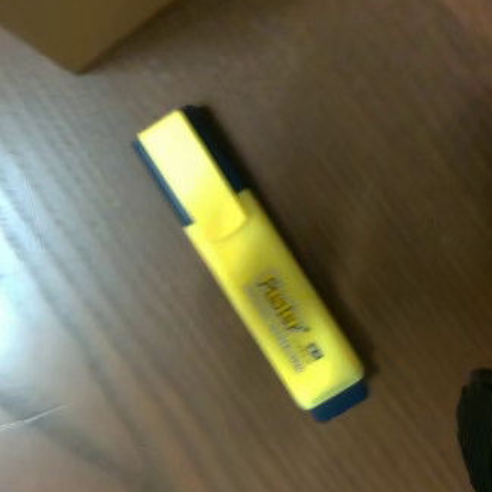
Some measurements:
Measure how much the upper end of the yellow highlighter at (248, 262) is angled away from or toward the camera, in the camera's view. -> 13° toward the camera
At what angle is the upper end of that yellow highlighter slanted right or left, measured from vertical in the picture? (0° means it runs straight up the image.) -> 32° left
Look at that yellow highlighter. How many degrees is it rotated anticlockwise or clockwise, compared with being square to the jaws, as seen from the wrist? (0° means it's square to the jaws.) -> 34° anticlockwise
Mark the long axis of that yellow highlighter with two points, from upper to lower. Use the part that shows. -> (159, 120) and (342, 412)
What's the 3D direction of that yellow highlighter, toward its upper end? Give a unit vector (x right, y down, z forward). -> (-0.52, -0.84, -0.17)
